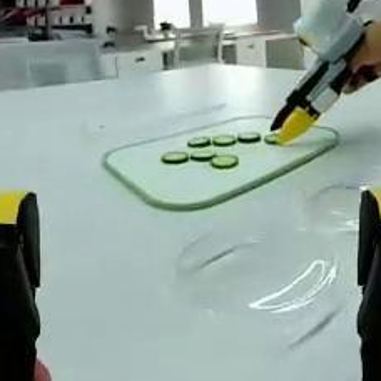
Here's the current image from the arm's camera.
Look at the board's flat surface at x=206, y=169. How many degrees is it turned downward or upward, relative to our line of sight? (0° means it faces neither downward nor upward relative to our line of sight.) Up by 66°
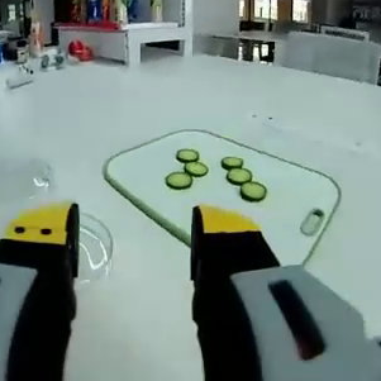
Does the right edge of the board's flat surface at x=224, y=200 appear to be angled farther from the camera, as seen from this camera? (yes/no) Yes
